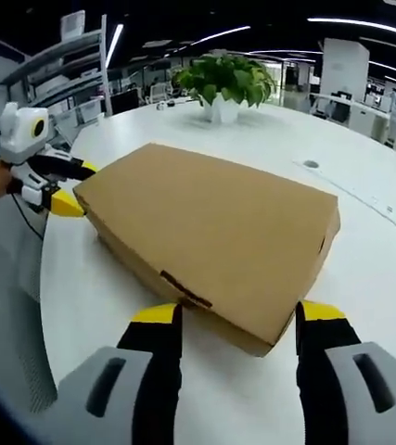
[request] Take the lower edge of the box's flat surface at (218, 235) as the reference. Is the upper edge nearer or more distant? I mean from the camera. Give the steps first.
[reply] Normal (right, down, forward): (-0.16, -0.72, -0.68)
Result: more distant
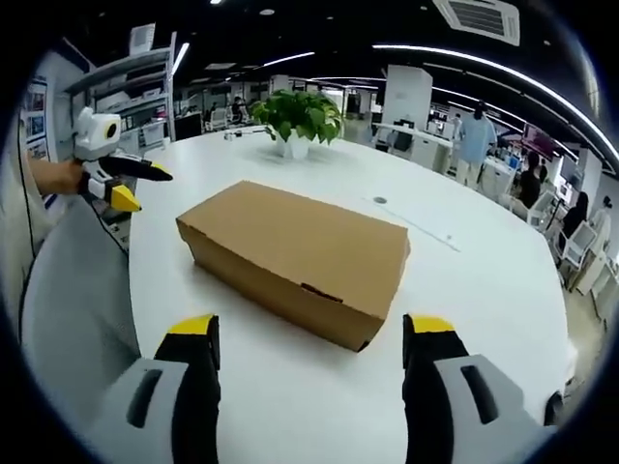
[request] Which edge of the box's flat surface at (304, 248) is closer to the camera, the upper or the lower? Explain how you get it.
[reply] Normal (right, down, forward): (0.04, -0.80, -0.60)
Result: the lower edge
